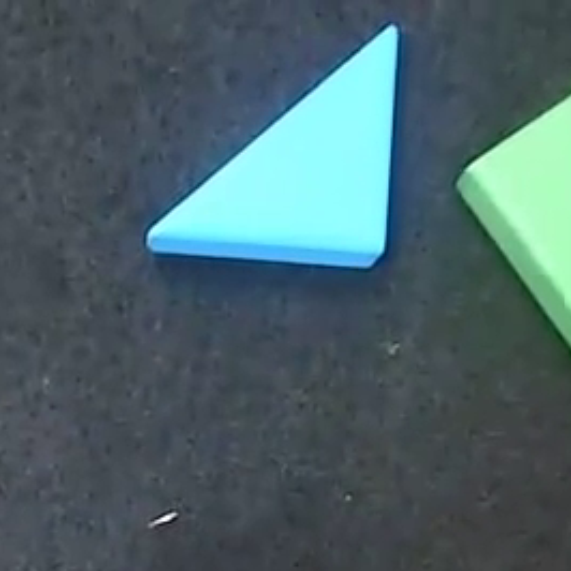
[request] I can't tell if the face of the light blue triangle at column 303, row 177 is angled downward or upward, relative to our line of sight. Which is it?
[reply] Up
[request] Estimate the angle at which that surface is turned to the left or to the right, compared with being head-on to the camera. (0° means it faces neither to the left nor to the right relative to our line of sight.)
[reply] Right by 7°
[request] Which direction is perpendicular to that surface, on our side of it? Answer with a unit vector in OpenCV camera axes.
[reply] (0.10, -0.25, -0.96)
